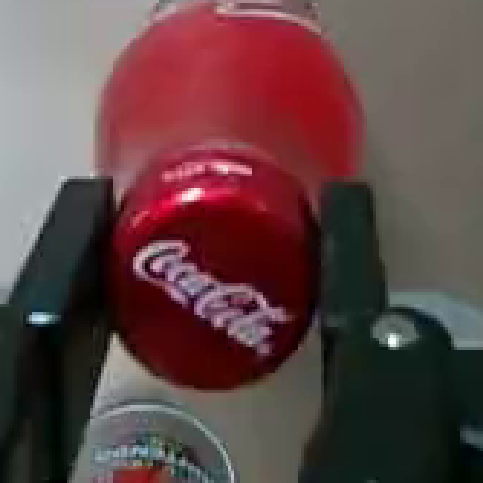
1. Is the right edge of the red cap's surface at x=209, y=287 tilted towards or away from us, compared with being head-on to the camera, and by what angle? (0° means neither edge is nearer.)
2 deg towards
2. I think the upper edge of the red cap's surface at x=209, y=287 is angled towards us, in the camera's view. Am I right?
yes
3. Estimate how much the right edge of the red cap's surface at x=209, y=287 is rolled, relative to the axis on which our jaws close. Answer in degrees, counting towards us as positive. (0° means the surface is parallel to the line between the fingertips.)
-2
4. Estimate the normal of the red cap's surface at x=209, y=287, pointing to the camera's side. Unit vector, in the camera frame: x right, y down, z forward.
(-0.01, 0.39, -0.92)
